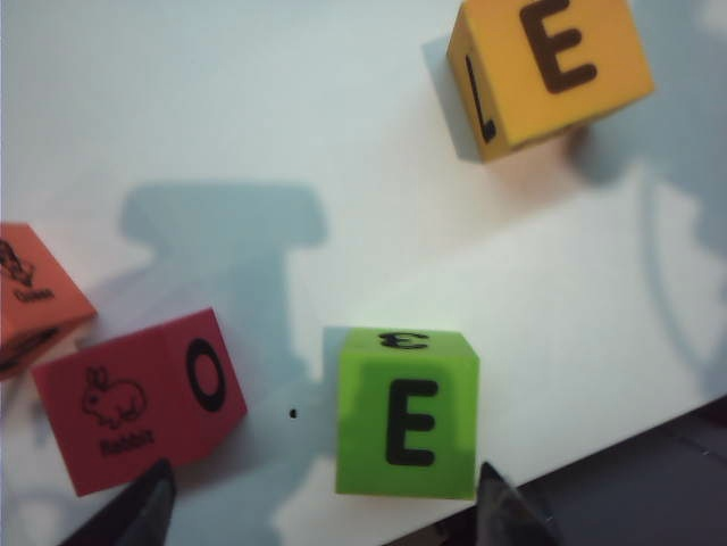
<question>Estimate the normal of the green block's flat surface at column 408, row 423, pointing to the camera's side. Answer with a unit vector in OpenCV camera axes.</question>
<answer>x=-0.05, y=0.04, z=-1.00</answer>
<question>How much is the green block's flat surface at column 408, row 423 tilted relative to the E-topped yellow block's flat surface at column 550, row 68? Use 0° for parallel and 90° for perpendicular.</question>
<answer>1 deg</answer>
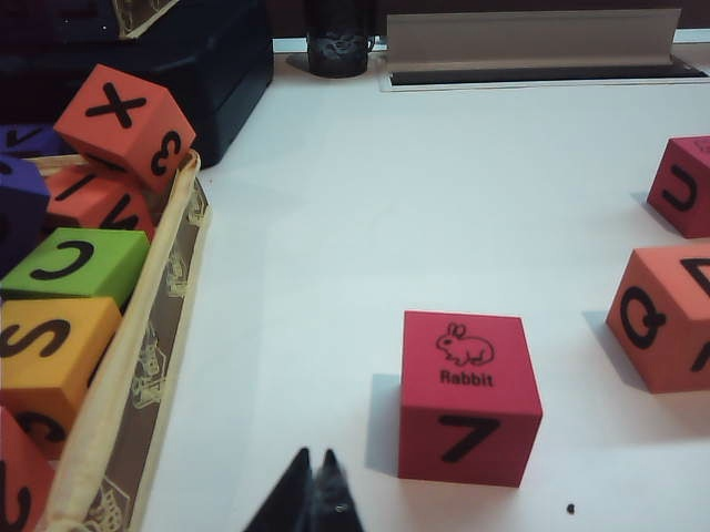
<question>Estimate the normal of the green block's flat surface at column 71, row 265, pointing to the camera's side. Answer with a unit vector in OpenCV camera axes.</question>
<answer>x=-0.03, y=-0.78, z=-0.63</answer>
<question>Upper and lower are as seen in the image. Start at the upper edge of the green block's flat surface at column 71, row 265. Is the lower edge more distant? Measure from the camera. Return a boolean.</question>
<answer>False</answer>
